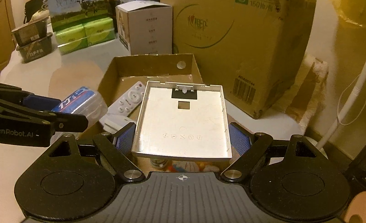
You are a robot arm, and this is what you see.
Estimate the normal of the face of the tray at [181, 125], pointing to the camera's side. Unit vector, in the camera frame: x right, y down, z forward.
[0.02, -0.60, -0.80]
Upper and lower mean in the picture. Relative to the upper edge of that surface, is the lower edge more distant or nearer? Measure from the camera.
nearer
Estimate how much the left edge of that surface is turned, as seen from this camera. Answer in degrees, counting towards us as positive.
1
